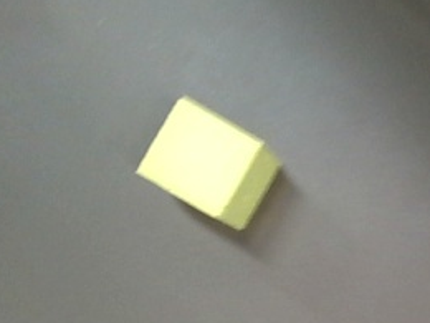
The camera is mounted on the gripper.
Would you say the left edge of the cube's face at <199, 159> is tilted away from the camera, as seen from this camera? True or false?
true

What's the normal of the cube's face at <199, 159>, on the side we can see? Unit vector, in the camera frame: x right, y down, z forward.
(-0.30, -0.23, -0.92)

